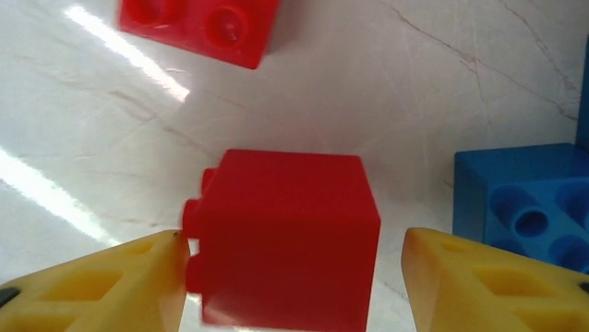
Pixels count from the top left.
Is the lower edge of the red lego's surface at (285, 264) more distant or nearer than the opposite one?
More distant.

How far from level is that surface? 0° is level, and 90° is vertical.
3°.

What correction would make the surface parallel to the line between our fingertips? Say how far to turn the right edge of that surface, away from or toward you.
Turn it away from me by 3°.

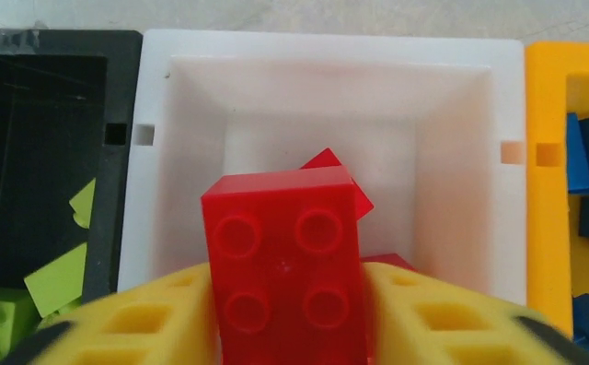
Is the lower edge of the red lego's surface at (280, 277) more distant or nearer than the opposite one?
More distant.

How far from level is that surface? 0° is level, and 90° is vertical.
14°.

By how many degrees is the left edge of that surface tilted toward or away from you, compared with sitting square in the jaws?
Away from me by 1°.

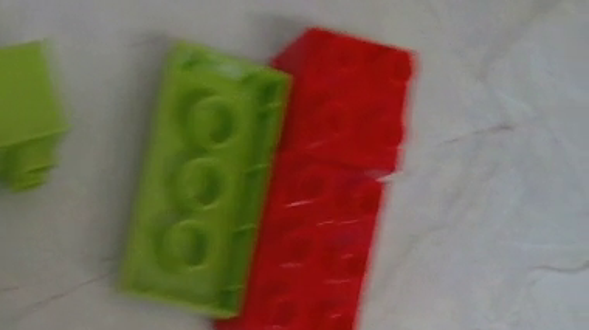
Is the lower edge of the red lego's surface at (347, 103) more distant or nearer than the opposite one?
Nearer.

